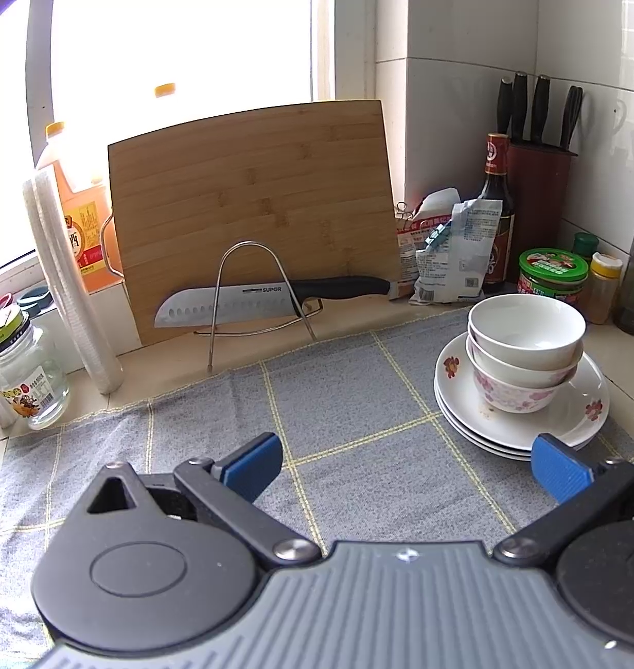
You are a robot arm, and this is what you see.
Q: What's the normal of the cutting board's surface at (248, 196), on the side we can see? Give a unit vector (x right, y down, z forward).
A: x=0.25, y=0.15, z=-0.96
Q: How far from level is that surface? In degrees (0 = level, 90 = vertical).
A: 72 degrees
